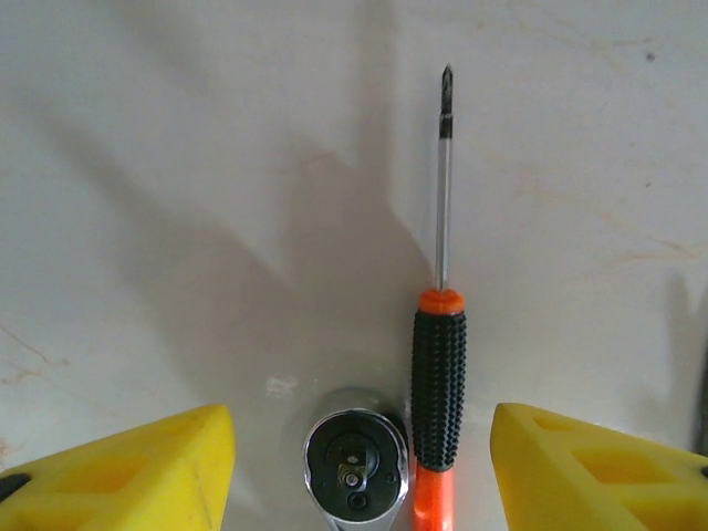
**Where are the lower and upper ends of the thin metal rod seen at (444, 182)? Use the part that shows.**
(441, 290) and (447, 65)

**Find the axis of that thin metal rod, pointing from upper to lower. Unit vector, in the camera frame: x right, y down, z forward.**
[0.03, 0.95, 0.32]

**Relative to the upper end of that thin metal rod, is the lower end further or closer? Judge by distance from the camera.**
Further.

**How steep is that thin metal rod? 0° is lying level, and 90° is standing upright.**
4°.

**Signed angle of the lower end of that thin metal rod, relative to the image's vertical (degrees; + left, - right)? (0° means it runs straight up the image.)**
2

